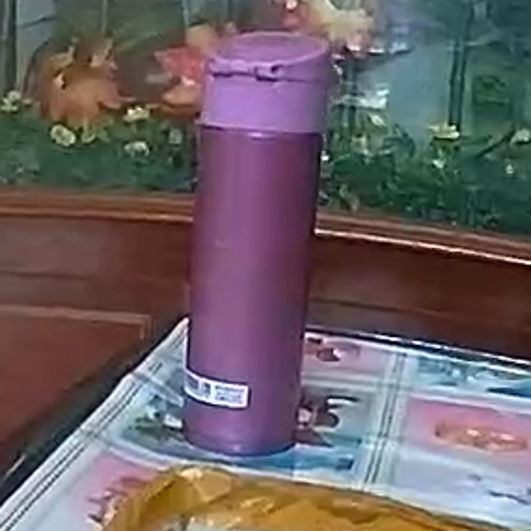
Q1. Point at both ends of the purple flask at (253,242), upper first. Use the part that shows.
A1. (268,28) and (237,458)

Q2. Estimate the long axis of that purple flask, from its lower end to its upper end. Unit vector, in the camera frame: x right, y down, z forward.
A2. [0.08, -0.98, -0.19]

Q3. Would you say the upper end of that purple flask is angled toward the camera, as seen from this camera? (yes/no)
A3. yes

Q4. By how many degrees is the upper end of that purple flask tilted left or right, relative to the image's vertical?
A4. 4° right

